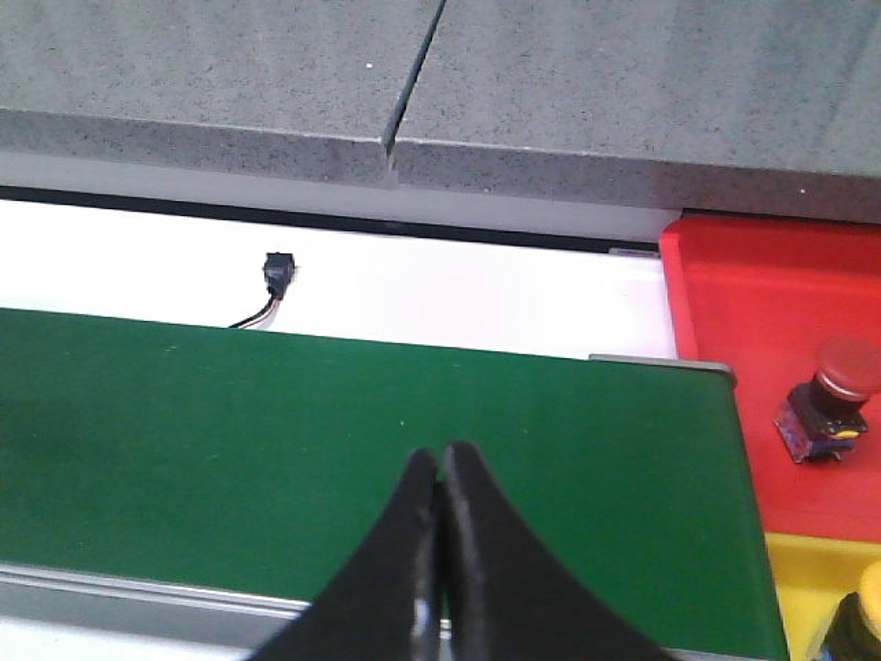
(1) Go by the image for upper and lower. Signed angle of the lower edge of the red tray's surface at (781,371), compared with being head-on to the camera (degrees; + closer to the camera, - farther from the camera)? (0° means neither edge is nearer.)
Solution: 41
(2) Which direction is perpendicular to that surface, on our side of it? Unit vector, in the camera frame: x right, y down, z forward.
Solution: [0.00, -0.66, -0.75]
